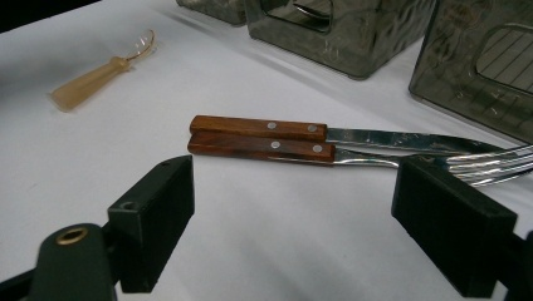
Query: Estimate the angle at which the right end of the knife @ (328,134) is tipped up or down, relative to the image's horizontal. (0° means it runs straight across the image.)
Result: down by 5°
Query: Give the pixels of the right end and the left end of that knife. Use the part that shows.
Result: (500,150) and (190,121)
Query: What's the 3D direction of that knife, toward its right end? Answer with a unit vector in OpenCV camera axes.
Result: [0.98, 0.11, -0.18]
